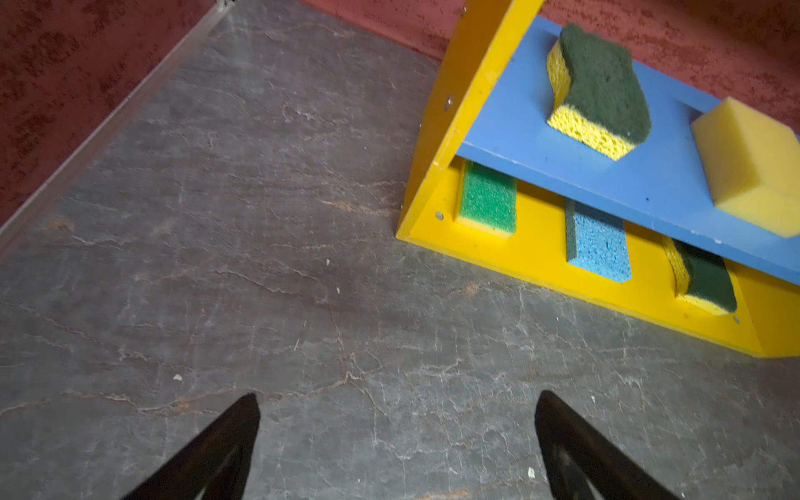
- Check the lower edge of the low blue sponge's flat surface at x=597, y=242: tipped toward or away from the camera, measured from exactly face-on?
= toward the camera
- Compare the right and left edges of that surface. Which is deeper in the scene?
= the right edge
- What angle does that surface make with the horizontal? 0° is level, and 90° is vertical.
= 0 degrees
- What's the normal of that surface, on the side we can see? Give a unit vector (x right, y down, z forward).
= (0.24, -0.40, -0.88)
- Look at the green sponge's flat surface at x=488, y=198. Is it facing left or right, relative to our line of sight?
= right
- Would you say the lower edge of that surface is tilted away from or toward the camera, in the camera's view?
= toward the camera
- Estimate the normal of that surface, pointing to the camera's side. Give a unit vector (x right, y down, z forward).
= (0.24, -0.39, -0.89)
